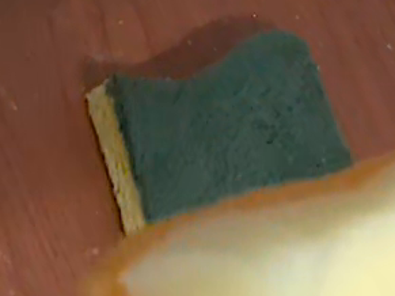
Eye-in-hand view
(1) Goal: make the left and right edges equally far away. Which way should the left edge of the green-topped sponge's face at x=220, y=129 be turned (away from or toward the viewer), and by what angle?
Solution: turn it 40° away from the viewer
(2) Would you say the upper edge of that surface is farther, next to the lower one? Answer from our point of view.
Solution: yes
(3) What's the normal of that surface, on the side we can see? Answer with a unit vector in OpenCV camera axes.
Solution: [0.60, -0.25, -0.76]
